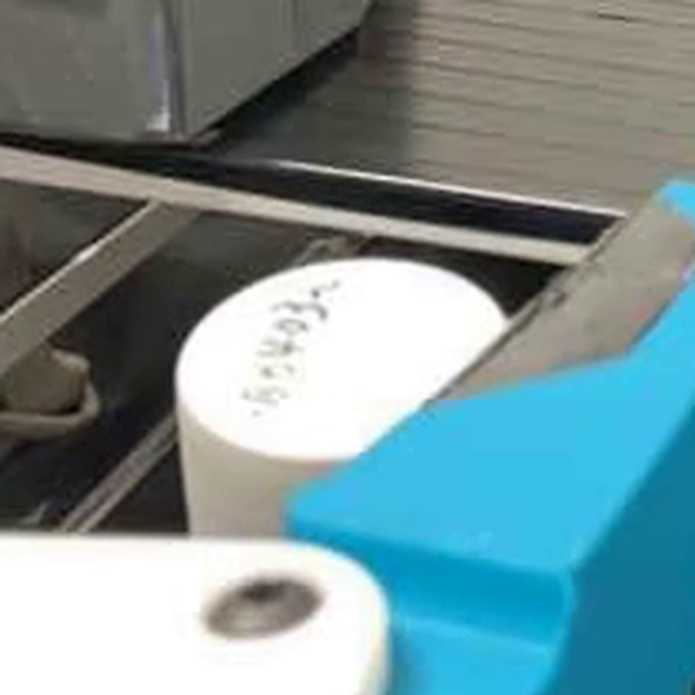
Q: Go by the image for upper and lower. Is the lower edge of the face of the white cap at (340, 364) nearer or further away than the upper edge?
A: nearer
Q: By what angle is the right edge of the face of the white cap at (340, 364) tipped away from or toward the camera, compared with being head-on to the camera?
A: toward by 6 degrees
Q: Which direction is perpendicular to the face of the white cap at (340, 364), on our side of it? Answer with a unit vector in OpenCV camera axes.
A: [-0.06, -0.78, -0.62]
